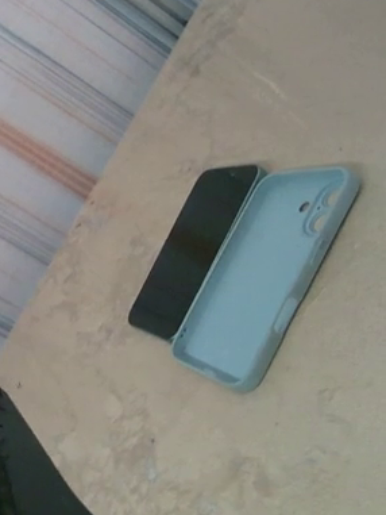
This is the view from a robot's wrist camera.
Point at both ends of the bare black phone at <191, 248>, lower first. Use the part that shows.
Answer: <145, 333> and <239, 158>
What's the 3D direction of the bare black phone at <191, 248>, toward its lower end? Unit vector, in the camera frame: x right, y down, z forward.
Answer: (-0.44, 0.88, -0.18)
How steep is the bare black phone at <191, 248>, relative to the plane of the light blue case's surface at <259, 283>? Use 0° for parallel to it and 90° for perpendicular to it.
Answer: 0°
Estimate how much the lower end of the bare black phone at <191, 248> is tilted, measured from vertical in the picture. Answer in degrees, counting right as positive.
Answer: -28
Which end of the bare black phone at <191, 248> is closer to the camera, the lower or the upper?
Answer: the lower end
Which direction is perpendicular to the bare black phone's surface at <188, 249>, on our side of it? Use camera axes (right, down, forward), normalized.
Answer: (-0.69, -0.46, -0.55)
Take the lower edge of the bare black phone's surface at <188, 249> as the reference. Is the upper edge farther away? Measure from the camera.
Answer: yes
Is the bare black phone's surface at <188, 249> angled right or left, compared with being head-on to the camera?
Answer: left
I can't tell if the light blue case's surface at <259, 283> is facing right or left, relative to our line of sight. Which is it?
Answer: left
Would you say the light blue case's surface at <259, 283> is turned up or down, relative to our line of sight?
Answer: up
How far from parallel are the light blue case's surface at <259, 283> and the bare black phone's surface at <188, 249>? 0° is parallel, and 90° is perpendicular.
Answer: 1°
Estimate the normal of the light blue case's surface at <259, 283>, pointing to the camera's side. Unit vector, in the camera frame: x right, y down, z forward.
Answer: (-0.69, -0.47, -0.55)
